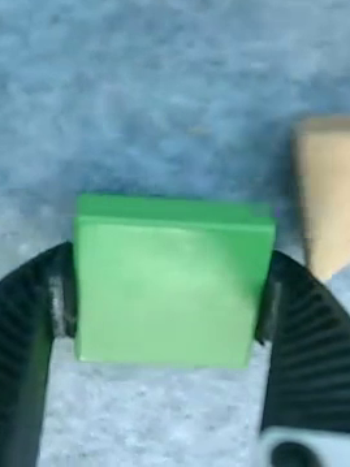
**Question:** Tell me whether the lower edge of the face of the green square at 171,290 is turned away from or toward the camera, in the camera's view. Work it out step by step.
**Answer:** Normal (right, down, forward): x=0.04, y=0.55, z=-0.83
Result: Away from the camera.

